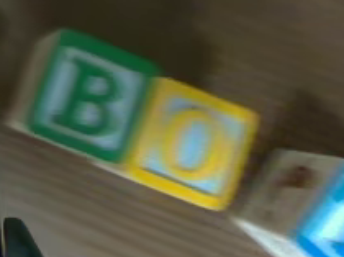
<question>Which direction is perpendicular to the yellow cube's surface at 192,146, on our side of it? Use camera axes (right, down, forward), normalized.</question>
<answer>x=0.42, y=0.01, z=-0.91</answer>
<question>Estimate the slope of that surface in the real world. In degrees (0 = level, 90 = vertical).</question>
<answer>2°</answer>
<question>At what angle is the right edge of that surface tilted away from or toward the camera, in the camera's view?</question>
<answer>27° away from the camera</answer>
